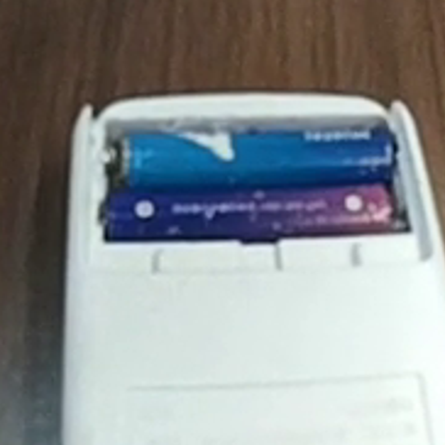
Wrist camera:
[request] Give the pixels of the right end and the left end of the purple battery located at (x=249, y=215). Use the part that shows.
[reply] (x=394, y=210) and (x=103, y=216)
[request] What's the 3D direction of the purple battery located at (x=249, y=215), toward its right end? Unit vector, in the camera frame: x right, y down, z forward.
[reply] x=0.99, y=-0.02, z=0.12
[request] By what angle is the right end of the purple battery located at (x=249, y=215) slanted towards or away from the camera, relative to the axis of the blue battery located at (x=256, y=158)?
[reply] 2° away
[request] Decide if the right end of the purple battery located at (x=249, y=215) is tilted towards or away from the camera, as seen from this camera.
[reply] Away
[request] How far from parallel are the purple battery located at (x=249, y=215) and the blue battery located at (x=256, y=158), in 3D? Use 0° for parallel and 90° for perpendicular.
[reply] 3°
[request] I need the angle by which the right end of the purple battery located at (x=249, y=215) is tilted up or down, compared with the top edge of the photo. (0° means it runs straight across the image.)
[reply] 1° up
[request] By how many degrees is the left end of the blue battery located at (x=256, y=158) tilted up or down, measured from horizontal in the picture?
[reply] 3° down
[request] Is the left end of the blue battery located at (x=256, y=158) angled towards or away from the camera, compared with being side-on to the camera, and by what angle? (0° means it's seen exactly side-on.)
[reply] 8° towards
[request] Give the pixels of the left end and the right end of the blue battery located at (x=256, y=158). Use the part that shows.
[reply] (x=118, y=163) and (x=395, y=151)
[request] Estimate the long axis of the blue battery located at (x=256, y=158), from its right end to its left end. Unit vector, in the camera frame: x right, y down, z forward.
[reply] x=-0.99, y=0.05, z=-0.09
